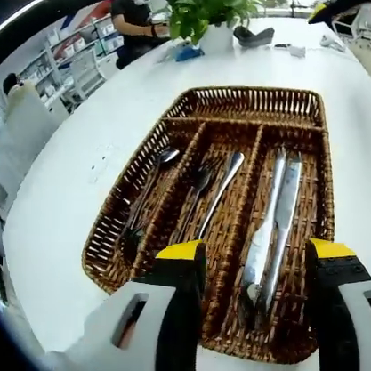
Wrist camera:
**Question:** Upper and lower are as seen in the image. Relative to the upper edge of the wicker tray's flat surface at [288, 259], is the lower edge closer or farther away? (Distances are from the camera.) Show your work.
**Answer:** Normal (right, down, forward): x=-0.34, y=-0.53, z=-0.77
Result: Closer.

